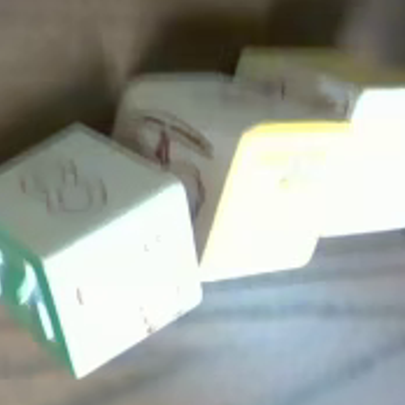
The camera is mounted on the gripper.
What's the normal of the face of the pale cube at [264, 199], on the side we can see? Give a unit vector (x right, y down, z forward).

[0.70, 0.41, -0.58]

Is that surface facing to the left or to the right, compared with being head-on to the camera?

to the right

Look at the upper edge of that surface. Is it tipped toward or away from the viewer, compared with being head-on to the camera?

toward the viewer

